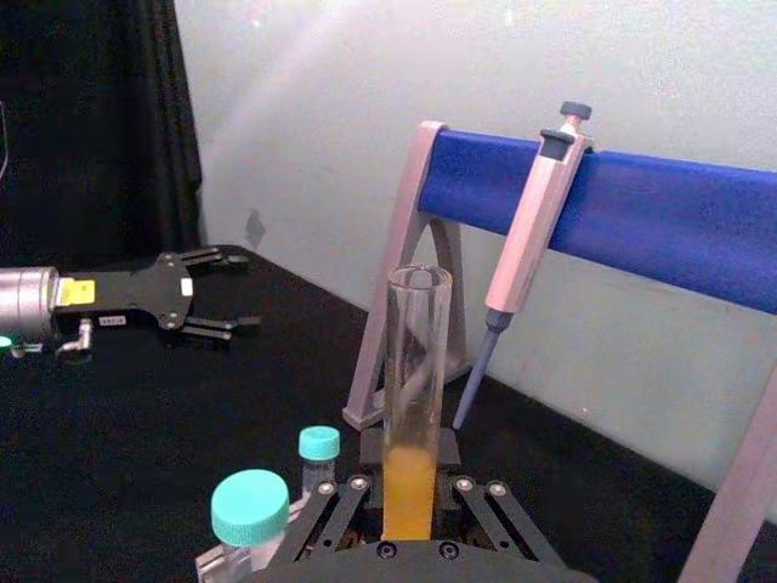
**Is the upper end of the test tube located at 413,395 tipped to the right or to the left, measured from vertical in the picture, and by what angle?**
Right by 3°.

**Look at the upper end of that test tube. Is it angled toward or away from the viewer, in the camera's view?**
Toward.

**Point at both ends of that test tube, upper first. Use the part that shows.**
419,265 and 405,540

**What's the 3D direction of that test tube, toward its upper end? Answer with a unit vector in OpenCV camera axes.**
x=0.02, y=-0.92, z=-0.40

